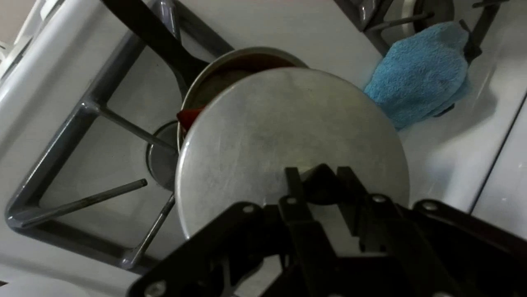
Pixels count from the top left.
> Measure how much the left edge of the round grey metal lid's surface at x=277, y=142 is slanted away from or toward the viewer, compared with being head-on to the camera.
toward the viewer by 10°
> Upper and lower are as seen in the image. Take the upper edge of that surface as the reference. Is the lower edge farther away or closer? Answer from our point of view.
closer
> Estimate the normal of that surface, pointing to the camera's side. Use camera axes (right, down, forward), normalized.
x=0.13, y=-0.13, z=-0.98
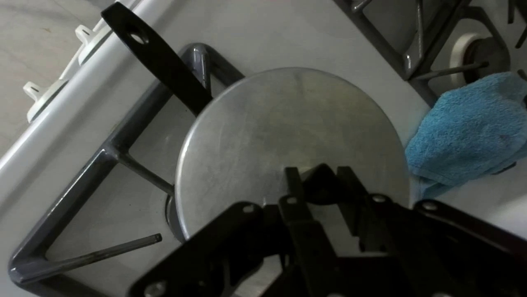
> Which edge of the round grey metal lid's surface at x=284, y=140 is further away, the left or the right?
the right edge
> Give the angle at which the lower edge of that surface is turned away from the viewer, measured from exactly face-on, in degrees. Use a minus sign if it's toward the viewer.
-7
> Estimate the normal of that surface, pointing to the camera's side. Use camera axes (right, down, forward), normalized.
x=0.23, y=-0.10, z=-0.97
